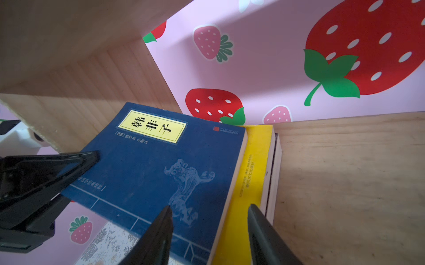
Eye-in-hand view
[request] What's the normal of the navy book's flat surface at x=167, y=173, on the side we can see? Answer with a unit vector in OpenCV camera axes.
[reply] (-0.12, -0.63, -0.77)
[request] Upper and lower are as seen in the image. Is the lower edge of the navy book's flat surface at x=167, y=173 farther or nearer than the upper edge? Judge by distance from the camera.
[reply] Nearer
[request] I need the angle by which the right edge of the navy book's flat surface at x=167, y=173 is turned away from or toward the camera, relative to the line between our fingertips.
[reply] 8° toward the camera
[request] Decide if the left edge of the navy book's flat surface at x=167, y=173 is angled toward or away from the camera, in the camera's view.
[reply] Away from the camera
